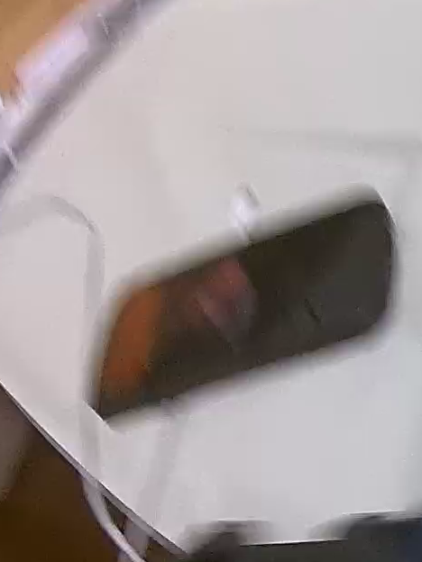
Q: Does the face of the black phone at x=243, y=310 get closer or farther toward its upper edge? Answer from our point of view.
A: farther
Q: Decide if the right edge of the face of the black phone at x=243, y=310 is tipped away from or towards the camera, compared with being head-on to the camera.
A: towards
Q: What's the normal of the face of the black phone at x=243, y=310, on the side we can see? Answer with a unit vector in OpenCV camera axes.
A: (-0.59, -0.57, -0.57)
